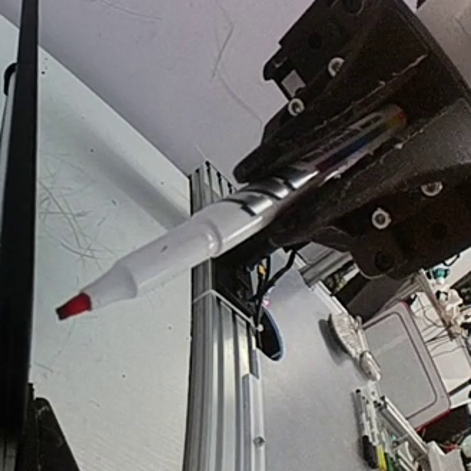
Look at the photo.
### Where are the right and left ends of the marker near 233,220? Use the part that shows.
401,110 and 57,314

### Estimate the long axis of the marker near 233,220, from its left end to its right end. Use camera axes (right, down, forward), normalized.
x=0.76, y=-0.44, z=0.48

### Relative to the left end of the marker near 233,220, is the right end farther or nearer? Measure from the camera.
Farther.

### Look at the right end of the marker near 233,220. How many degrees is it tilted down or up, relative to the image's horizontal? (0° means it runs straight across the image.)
31 deg up.

